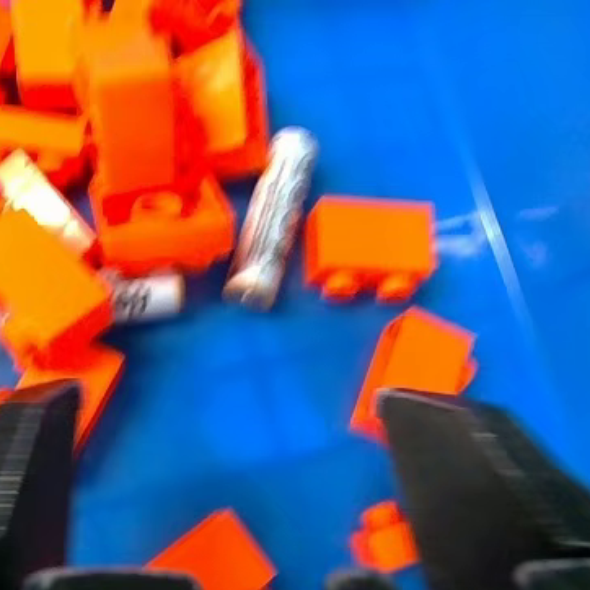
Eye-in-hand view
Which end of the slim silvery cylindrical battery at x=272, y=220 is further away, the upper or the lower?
upper
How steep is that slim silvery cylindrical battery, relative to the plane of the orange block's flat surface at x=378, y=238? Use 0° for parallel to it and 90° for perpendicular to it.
1 degree
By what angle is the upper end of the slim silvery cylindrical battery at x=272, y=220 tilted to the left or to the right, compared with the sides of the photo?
right by 17 degrees
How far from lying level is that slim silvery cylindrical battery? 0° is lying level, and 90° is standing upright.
2 degrees
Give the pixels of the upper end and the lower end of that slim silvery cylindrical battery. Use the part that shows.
x=300, y=128 and x=245, y=305
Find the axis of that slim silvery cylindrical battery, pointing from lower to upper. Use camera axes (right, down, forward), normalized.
x=0.24, y=-0.88, z=0.41
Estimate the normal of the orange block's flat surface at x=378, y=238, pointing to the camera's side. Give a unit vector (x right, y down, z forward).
x=0.28, y=-0.31, z=-0.91
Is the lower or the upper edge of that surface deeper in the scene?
upper
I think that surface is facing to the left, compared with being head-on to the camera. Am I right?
no
